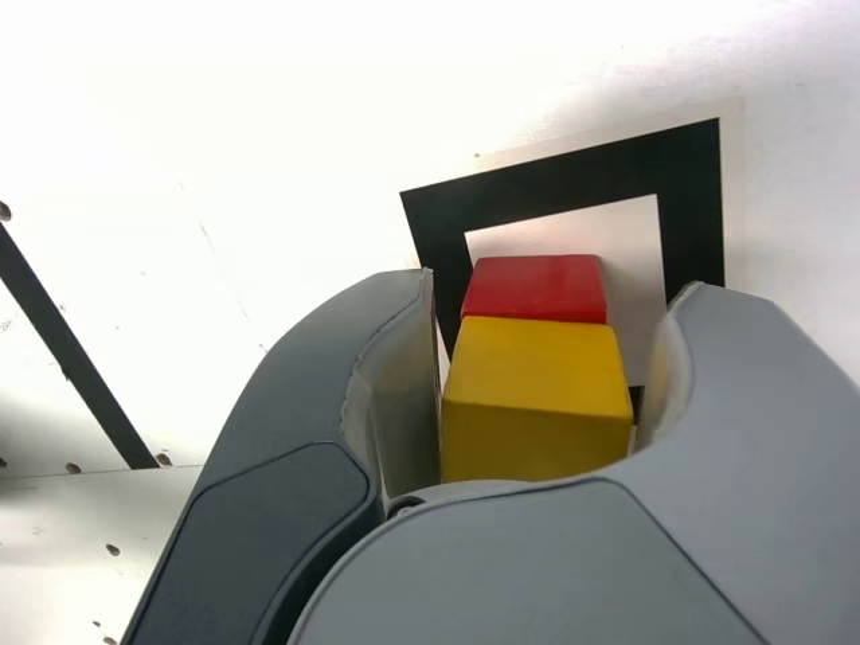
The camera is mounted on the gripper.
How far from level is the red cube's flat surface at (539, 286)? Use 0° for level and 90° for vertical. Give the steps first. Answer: Normal (right, down, forward): (-0.10, -0.88, -0.47)
Up: (-0.19, 0.47, -0.86)
Result: 90 degrees
